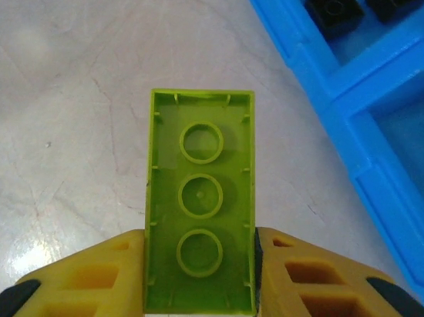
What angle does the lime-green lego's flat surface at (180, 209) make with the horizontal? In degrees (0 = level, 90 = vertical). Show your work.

Normal (right, down, forward): [0.03, -0.11, -0.99]
Up: [-0.04, -0.20, -0.98]
Result: 7 degrees

